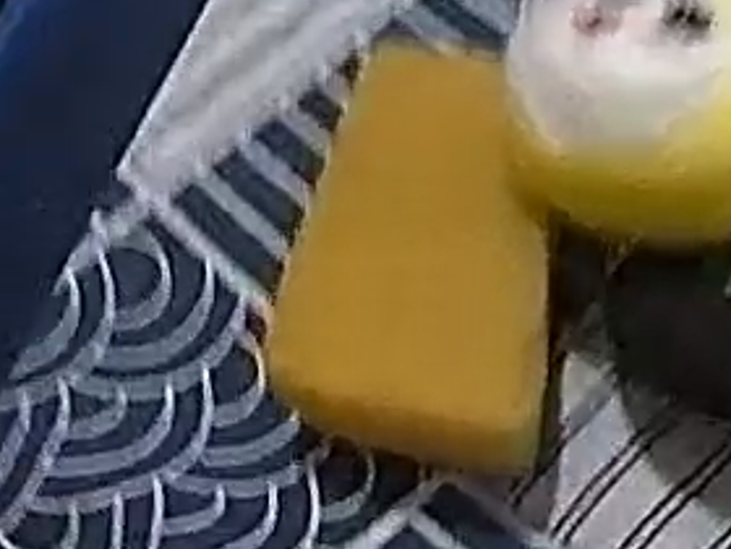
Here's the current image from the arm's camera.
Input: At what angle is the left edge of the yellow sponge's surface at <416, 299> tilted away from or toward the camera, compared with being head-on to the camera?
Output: away from the camera by 11°
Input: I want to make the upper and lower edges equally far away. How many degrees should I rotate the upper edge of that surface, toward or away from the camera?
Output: turn it toward the camera by 25°
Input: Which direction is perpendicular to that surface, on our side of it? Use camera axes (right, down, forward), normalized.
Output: x=-0.20, y=-0.44, z=-0.88
